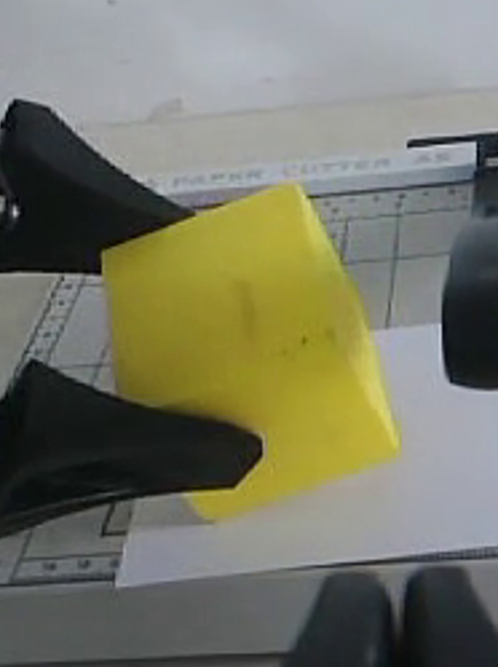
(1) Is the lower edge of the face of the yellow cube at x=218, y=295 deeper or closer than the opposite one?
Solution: closer
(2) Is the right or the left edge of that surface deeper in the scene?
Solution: the left edge
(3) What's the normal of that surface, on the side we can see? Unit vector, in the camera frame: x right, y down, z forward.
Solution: x=-0.17, y=-0.40, z=-0.90
